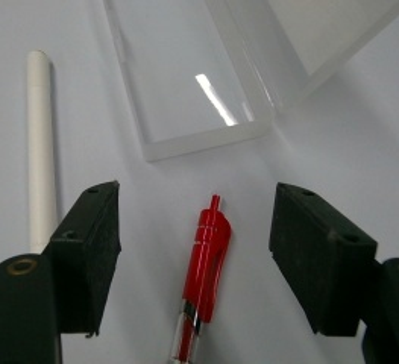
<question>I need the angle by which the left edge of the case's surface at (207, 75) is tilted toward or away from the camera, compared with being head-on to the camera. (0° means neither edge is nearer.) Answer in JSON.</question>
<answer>{"direction": "toward", "degrees": 7}</answer>
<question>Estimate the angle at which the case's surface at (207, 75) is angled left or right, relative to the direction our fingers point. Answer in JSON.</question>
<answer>{"direction": "left", "degrees": 1}</answer>
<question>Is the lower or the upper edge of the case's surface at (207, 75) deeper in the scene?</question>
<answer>The upper edge.</answer>
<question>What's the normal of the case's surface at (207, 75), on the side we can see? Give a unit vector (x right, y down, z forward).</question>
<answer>(0.09, -0.38, -0.92)</answer>
